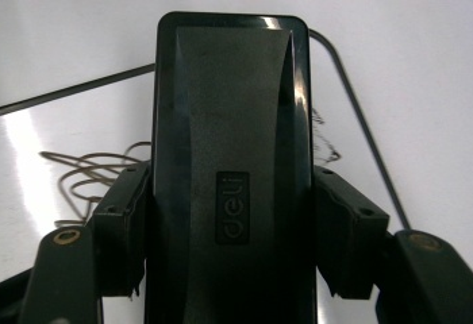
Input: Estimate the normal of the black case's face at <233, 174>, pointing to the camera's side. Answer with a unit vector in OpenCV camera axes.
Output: [0.13, -0.11, -0.99]
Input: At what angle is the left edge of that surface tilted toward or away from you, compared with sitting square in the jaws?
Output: 1° away from me
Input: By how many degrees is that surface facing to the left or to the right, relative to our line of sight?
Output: 7° to the right
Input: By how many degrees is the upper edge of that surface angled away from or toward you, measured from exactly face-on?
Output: 4° away from me
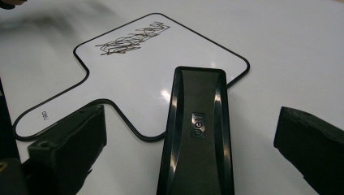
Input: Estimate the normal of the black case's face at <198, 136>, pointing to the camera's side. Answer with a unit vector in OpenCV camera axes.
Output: [-0.05, -0.57, -0.82]
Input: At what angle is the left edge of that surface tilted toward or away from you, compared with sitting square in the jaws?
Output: 3° away from me
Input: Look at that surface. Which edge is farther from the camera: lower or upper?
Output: the upper edge
